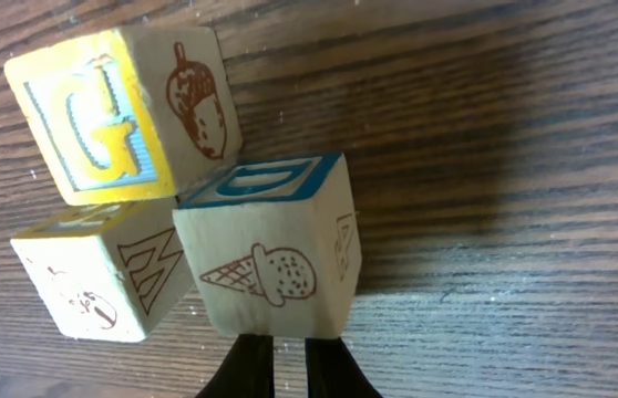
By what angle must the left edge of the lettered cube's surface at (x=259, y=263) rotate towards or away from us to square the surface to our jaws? Turn it towards us by 15 degrees.
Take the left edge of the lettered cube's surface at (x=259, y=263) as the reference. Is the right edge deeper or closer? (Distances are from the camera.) Closer.
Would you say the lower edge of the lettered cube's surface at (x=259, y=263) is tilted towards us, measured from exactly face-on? Nope.
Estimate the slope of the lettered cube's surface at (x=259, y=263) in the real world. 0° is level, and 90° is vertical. 1 degree.
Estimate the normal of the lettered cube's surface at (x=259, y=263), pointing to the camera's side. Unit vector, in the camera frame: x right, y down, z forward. (-0.24, 0.40, -0.89)
